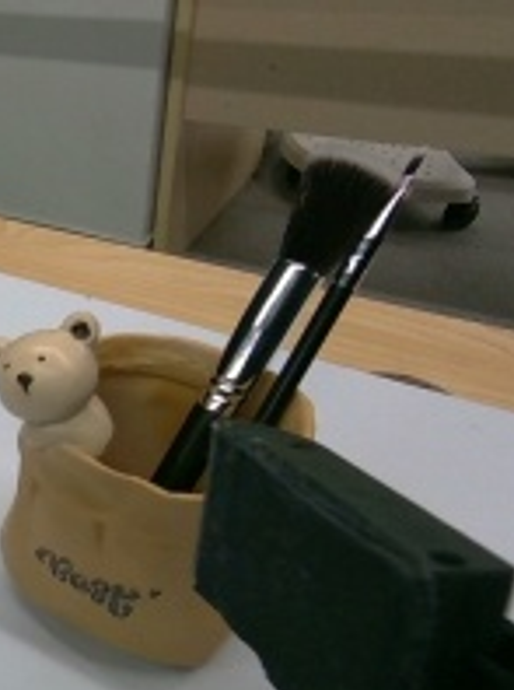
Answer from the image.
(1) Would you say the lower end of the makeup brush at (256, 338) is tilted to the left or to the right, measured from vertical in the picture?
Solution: To the left
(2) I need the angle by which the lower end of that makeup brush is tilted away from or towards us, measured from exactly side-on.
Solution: 1 degree towards us
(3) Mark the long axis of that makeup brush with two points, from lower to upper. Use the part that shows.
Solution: (162, 487) and (363, 168)
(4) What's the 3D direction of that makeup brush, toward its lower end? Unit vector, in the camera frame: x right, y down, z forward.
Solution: [-0.49, 0.87, -0.02]
